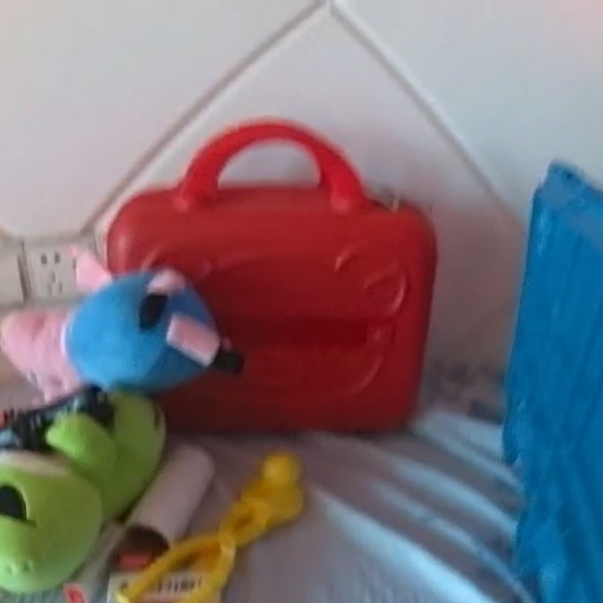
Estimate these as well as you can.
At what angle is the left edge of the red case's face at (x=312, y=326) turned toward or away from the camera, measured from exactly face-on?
Toward by 6 degrees.
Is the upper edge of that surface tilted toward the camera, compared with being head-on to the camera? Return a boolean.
True
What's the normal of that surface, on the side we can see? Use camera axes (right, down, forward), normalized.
x=0.09, y=0.34, z=-0.94
